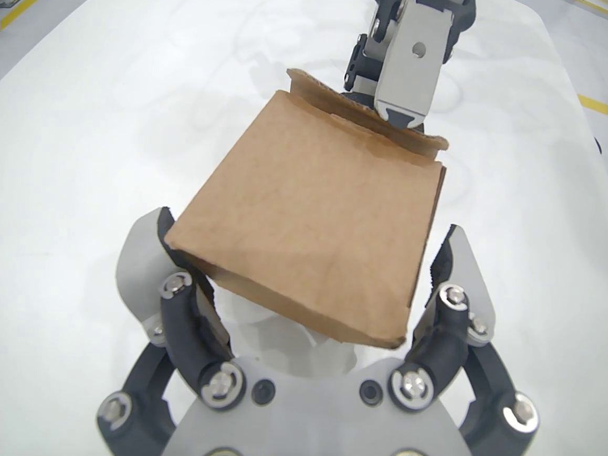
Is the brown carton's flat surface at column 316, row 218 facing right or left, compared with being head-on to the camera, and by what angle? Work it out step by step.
Normal (right, down, forward): x=0.10, y=-0.39, z=-0.91
Result: 9° right
